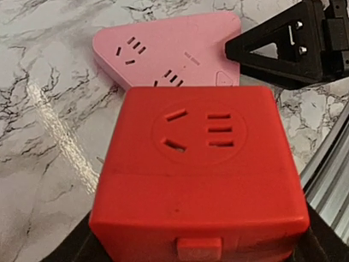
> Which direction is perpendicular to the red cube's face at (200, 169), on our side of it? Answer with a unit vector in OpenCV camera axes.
x=-0.06, y=-0.71, z=-0.71
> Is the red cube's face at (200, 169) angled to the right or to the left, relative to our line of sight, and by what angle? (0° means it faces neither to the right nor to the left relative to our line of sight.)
0°
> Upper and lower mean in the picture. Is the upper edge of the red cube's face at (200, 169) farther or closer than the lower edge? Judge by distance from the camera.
farther
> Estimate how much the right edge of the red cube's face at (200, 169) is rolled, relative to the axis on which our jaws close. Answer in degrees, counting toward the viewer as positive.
-1
